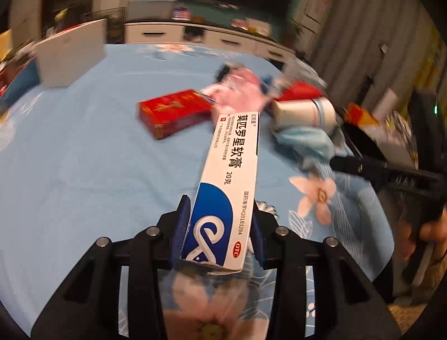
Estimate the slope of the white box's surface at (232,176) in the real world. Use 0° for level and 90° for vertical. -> 25°
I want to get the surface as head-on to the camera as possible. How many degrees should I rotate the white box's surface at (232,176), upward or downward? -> Turn it downward by 35°
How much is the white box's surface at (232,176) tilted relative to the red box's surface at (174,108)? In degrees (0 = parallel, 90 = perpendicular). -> 26°
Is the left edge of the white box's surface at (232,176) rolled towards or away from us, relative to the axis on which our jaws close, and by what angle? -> Away from us by 14°
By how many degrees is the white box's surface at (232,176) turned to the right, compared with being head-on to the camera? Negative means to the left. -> -11
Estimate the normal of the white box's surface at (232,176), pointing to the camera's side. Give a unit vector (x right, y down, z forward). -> (-0.19, -0.59, -0.78)
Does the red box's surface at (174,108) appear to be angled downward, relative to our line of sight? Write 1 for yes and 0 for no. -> 0
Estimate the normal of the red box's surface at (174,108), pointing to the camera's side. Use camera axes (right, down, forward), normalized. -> (0.27, -0.57, -0.78)
